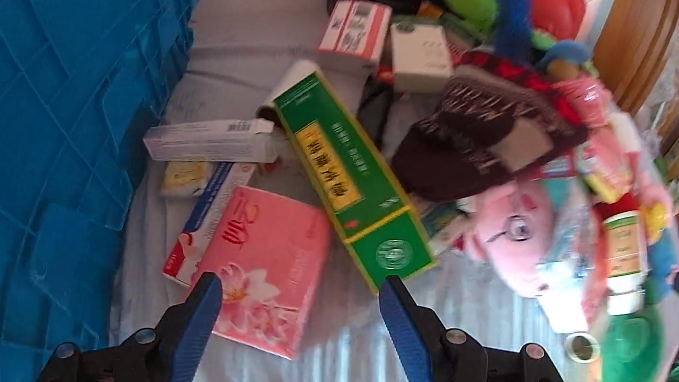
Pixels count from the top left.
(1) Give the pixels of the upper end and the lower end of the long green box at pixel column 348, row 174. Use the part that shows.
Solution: column 284, row 72 and column 407, row 279
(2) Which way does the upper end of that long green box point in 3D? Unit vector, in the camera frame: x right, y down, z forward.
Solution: [-0.45, -0.81, 0.37]
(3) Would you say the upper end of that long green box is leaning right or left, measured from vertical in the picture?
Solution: Left.
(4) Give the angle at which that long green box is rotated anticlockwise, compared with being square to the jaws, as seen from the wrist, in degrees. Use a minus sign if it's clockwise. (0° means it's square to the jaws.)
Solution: 30
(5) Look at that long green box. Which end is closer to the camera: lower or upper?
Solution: The lower end.
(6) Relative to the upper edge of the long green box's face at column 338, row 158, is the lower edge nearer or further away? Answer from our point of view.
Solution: Nearer.
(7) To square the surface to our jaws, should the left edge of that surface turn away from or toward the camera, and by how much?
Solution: Turn it 27 deg toward the camera.
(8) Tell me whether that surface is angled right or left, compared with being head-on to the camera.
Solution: Left.
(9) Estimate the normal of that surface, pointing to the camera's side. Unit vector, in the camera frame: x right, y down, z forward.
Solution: [-0.31, -0.28, -0.91]
